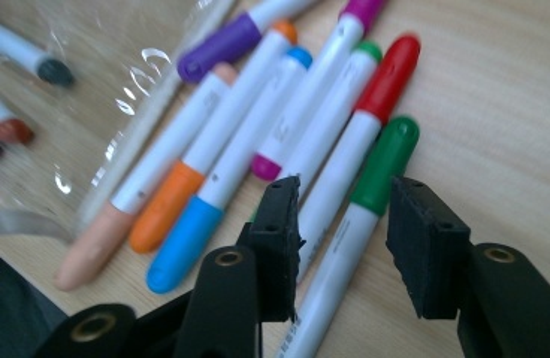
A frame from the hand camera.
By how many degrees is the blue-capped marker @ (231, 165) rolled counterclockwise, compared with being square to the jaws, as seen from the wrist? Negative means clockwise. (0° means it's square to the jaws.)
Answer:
-31
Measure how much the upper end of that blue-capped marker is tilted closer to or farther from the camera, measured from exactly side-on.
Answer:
Farther from the camera by 1 degree
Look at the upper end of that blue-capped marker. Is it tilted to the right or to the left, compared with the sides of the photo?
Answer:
To the right
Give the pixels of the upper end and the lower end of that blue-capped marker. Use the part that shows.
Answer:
(301, 47) and (157, 292)
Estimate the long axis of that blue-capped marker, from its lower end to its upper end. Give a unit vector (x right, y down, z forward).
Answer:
(0.49, -0.87, 0.05)
